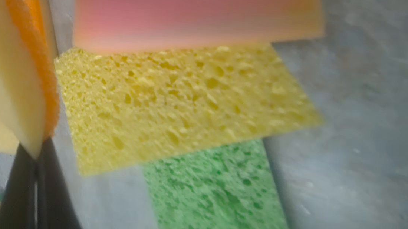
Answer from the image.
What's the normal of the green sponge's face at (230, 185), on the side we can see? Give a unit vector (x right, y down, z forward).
(-0.26, 0.38, -0.89)

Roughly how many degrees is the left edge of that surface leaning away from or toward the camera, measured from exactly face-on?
17° away

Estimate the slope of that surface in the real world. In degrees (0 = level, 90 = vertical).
5°

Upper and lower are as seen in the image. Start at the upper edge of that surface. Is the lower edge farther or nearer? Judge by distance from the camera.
farther

